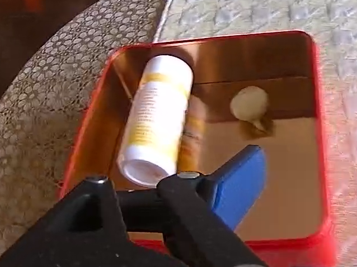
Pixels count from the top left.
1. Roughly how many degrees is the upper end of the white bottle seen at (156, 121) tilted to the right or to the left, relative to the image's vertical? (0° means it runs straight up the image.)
12° to the right
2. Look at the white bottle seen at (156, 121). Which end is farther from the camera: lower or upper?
The upper end
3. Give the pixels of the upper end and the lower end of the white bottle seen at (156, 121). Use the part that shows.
(172, 56) and (143, 187)
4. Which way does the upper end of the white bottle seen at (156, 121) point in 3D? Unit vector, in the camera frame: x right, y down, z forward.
x=0.17, y=-0.85, z=0.50
